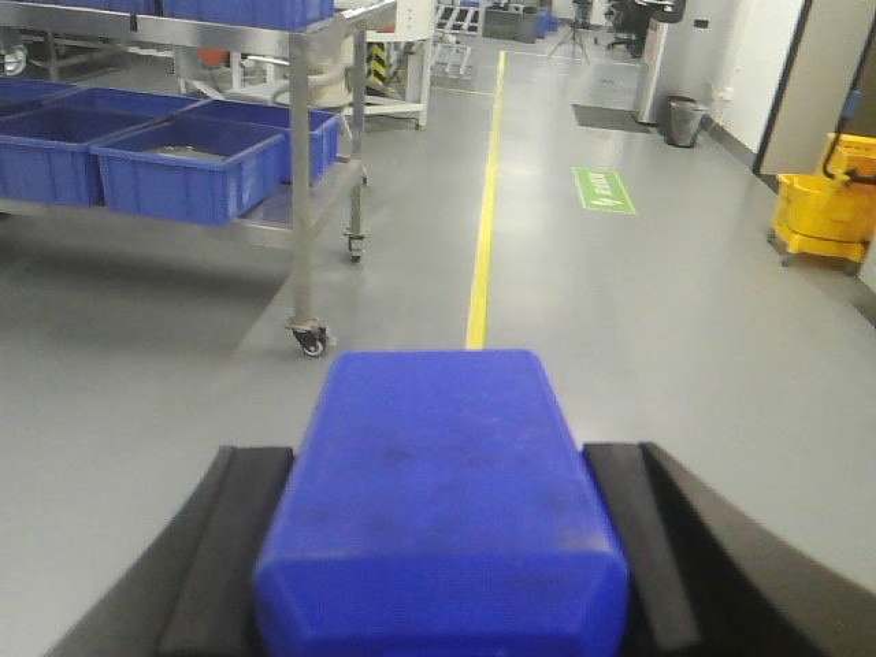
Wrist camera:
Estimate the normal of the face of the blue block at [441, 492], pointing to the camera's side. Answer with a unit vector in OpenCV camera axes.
[0.01, -0.89, -0.45]
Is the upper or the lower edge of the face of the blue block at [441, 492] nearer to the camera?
the lower edge
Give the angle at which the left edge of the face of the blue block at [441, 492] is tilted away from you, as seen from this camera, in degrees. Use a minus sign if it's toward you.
-1
